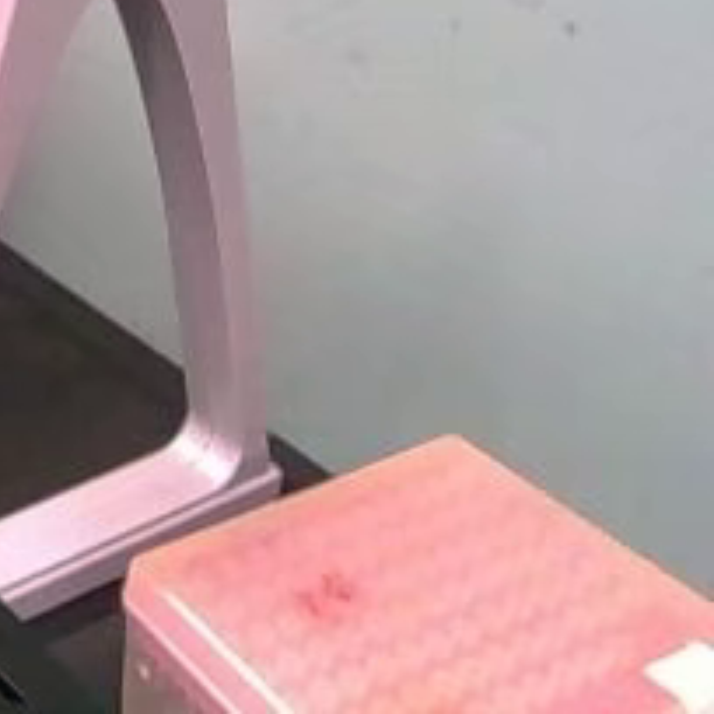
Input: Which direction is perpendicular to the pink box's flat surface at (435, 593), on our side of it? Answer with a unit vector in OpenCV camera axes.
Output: (0.16, -0.82, -0.55)
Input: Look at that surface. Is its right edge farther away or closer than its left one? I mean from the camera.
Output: farther away
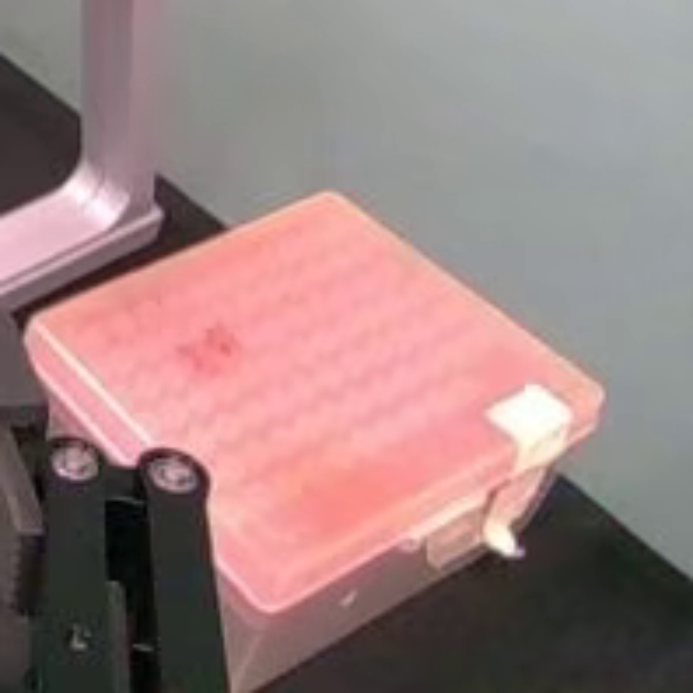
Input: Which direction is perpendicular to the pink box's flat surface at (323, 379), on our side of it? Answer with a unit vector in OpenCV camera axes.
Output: (0.29, -0.68, -0.68)
